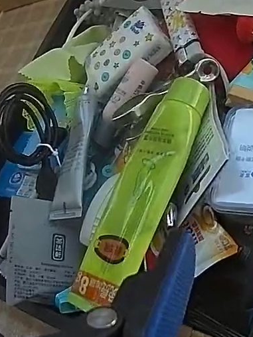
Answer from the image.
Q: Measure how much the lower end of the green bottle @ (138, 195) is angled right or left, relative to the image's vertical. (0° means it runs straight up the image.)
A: 25 degrees left
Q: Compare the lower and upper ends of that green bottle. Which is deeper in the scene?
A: the upper end
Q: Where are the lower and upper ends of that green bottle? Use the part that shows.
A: (88, 313) and (195, 79)
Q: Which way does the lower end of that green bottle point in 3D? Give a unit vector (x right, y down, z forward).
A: [-0.44, 0.88, -0.20]
